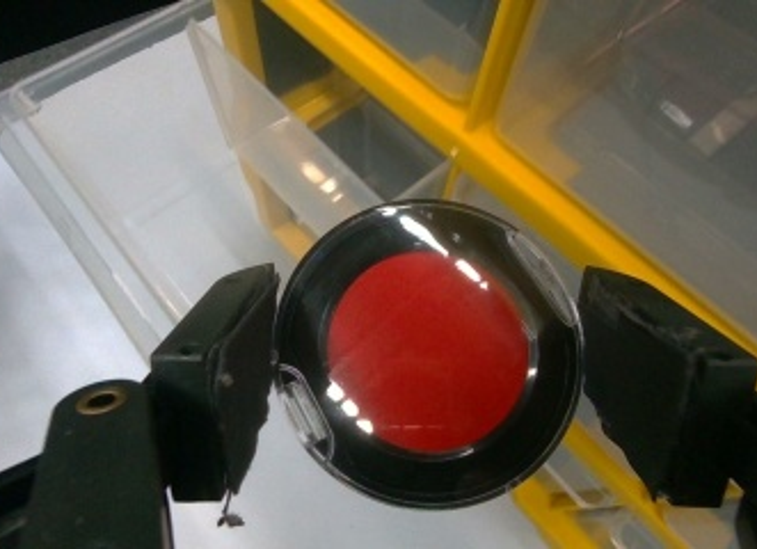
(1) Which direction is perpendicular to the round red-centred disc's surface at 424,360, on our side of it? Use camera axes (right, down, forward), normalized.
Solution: [-0.02, -0.33, -0.94]
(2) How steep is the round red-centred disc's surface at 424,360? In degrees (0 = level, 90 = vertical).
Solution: 8°
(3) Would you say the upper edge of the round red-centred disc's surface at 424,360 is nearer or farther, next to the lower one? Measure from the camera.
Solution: Farther
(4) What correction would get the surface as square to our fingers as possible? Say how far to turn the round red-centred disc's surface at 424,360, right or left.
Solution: Turn it 2° right
